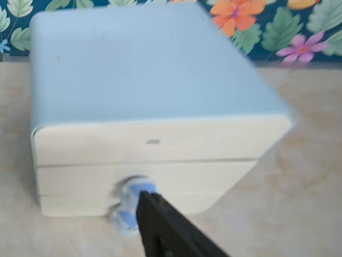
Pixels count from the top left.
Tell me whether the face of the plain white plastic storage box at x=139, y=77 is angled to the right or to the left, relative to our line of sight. to the right
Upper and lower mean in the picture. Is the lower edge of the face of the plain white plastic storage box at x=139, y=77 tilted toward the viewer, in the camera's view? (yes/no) yes
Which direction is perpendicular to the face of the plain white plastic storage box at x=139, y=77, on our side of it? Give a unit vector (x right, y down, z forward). x=0.29, y=-0.57, z=-0.77
